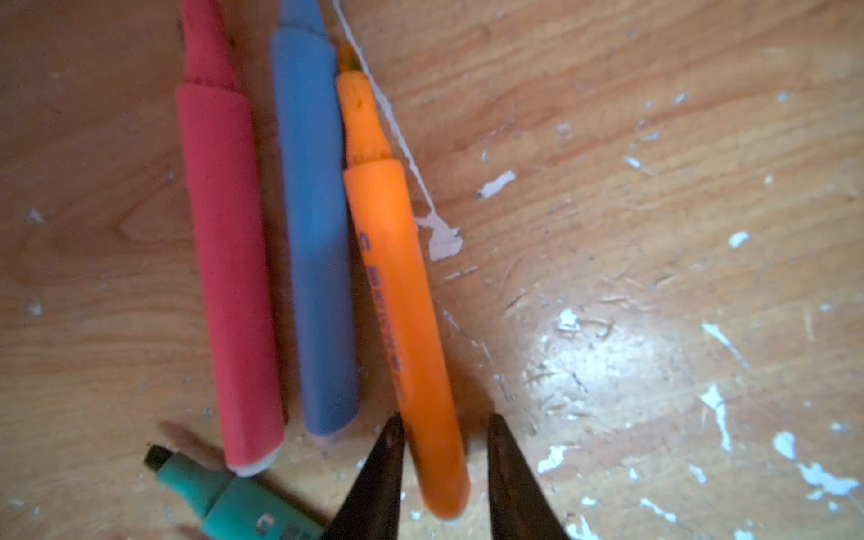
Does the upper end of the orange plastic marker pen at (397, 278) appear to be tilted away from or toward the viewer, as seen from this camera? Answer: Toward.
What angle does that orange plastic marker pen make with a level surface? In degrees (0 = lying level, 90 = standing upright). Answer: 4 degrees.
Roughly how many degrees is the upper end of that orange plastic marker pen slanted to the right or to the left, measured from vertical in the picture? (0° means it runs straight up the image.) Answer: 13 degrees left.
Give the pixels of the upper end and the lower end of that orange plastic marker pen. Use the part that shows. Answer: (343, 46) and (454, 518)
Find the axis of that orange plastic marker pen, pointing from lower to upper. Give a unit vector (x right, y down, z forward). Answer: (-0.23, -0.96, -0.14)
